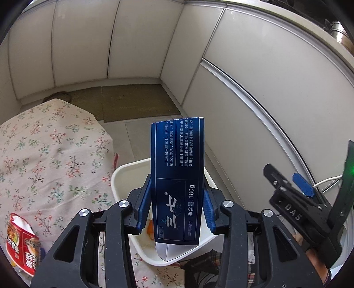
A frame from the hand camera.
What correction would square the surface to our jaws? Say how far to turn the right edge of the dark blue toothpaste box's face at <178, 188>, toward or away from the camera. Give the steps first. Normal (right, down, forward): x=-0.15, y=-0.05, z=-0.99
Line between the fingertips: x=1.00, y=0.01, z=0.01
Result: turn it 9° away from the camera
